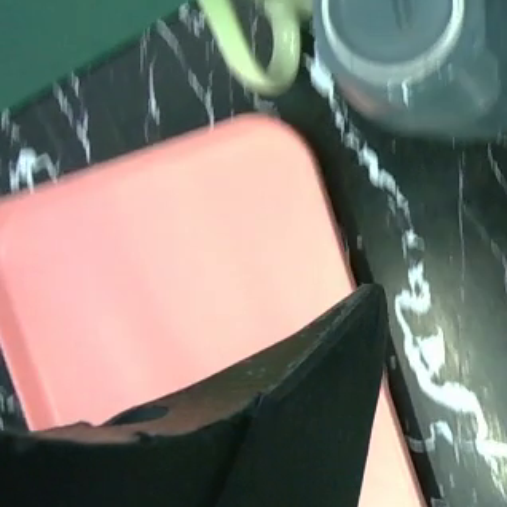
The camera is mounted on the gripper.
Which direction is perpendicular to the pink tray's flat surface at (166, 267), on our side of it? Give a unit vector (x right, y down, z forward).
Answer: (-0.53, 0.16, -0.83)
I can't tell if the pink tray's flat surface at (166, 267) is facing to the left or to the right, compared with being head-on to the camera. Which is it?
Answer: Left
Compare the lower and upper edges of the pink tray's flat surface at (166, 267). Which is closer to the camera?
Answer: The upper edge
